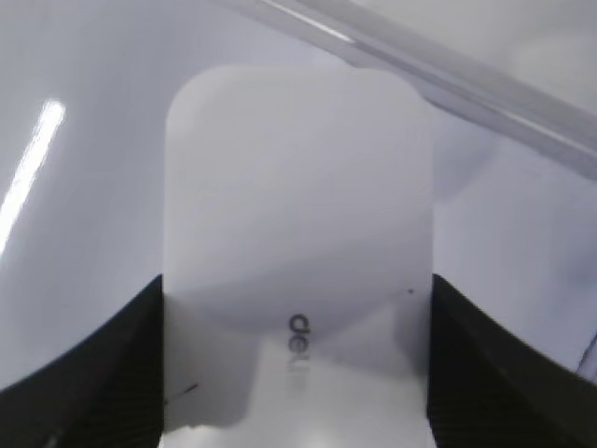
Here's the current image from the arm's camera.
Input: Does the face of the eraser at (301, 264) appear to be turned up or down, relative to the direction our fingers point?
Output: up
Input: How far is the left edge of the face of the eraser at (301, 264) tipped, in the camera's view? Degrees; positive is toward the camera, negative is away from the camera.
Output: 2
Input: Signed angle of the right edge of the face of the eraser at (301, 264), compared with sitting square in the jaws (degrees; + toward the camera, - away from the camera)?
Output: 0
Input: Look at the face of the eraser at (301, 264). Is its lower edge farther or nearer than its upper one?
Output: farther
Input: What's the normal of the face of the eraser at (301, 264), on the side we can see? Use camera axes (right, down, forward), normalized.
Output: x=0.03, y=0.08, z=-1.00
